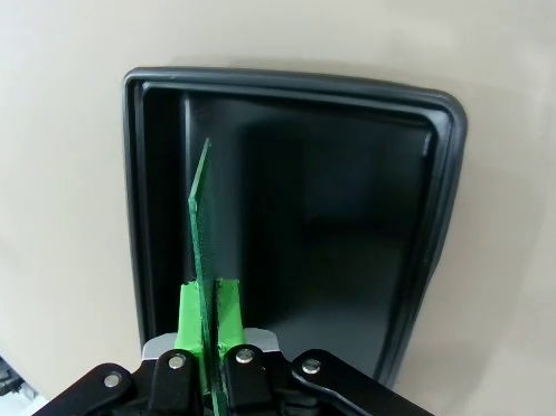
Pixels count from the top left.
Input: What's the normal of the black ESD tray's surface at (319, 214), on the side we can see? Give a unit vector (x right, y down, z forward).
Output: x=-0.46, y=0.29, z=-0.84
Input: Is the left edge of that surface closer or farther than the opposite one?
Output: Farther.
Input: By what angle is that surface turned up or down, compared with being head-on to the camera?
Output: 19 degrees down.
